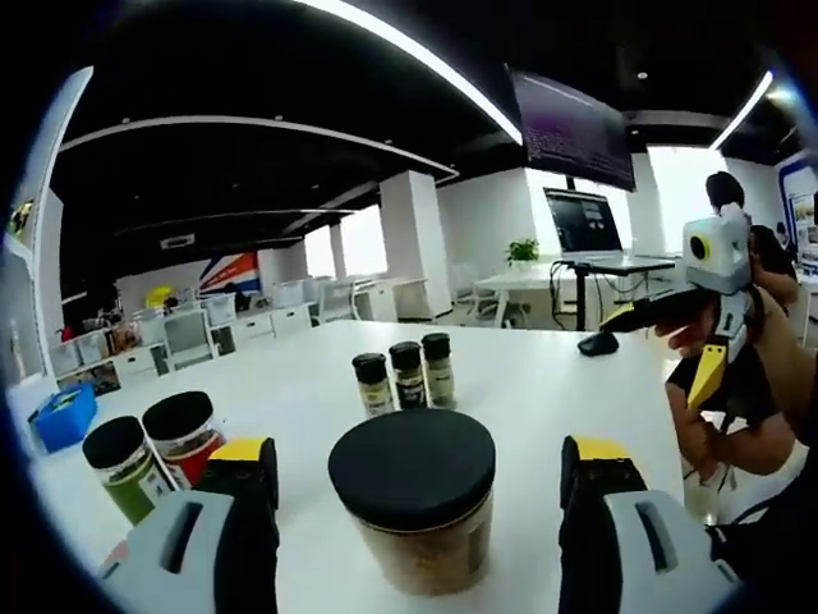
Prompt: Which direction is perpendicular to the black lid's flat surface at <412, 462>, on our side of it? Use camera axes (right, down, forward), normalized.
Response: [-0.12, -0.98, -0.16]

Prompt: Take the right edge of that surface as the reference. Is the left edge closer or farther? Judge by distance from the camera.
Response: farther

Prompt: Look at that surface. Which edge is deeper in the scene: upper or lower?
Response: upper

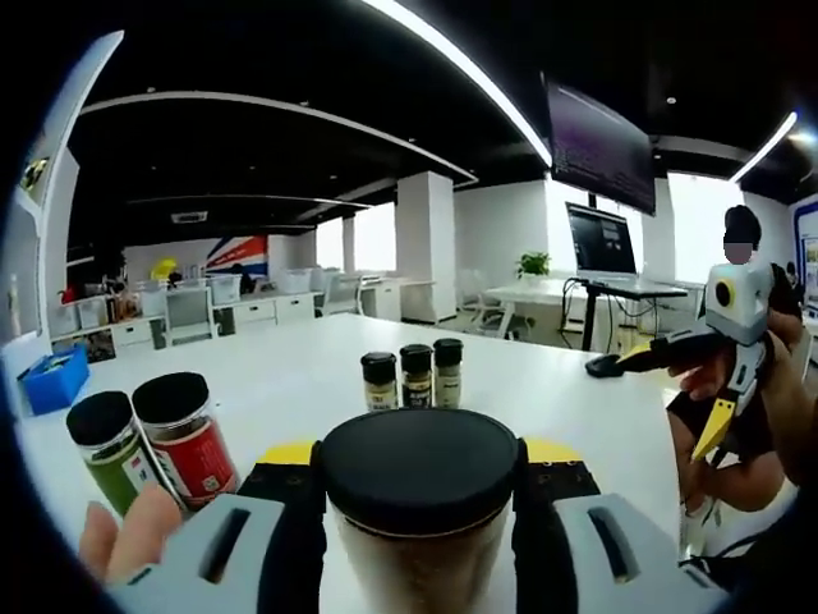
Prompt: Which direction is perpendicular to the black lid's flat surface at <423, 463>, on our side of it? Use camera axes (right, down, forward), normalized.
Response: [-0.01, -1.00, -0.08]

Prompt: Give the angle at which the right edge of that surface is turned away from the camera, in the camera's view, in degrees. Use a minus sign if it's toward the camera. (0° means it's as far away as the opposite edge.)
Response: 0

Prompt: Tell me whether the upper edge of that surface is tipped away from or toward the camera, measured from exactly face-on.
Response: away

